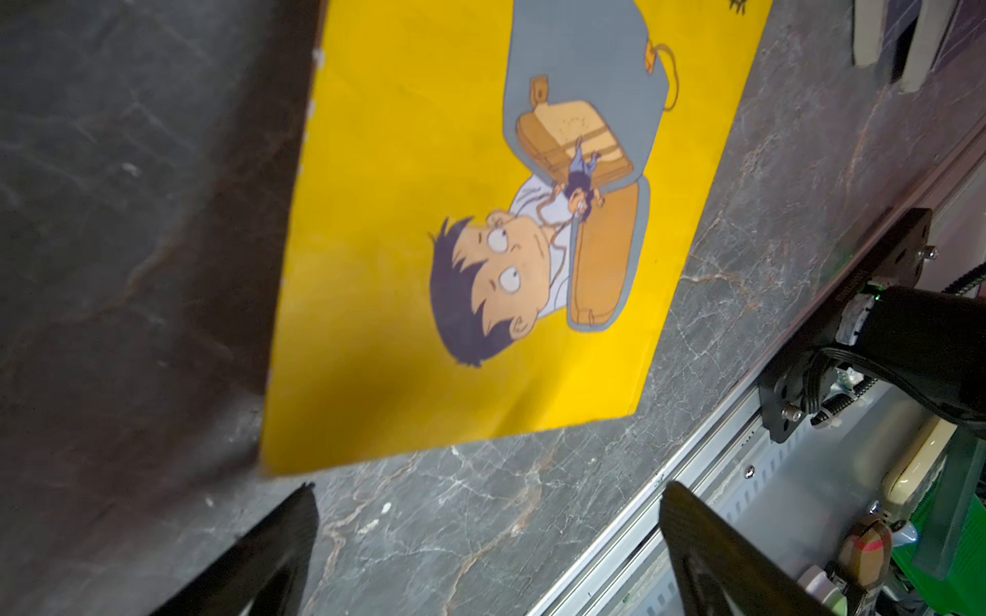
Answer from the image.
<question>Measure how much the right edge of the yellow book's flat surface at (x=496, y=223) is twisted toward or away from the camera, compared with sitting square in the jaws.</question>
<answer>Away by 27 degrees.</answer>
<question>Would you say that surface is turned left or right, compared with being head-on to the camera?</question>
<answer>Right.</answer>
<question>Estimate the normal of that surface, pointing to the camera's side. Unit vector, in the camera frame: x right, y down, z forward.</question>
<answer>x=0.48, y=0.30, z=-0.82</answer>
